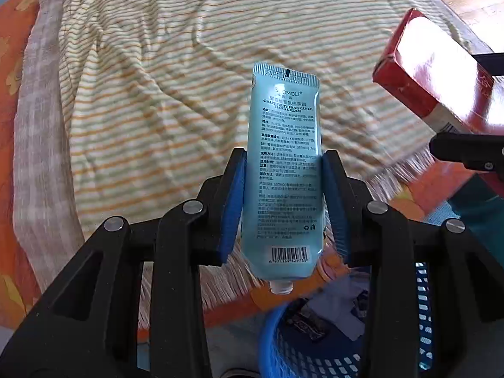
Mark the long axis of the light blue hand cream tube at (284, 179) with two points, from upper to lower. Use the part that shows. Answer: (285, 62) and (282, 294)
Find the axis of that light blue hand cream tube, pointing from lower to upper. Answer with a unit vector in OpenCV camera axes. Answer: [0.05, -0.99, 0.14]
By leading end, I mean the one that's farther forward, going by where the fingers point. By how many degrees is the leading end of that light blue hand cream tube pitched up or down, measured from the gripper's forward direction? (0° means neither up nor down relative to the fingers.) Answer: up by 45°
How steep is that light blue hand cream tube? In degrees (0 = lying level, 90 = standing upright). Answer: 4°
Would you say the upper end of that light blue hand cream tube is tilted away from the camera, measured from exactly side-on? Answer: yep
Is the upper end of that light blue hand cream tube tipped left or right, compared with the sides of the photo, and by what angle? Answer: right by 1°
